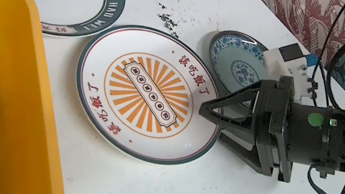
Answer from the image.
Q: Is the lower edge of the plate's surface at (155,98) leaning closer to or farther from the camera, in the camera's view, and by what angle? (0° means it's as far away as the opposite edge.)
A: 35 deg closer
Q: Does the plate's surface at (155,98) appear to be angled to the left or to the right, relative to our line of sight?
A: Right
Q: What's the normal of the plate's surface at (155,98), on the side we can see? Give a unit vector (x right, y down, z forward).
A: x=0.42, y=-0.54, z=-0.73
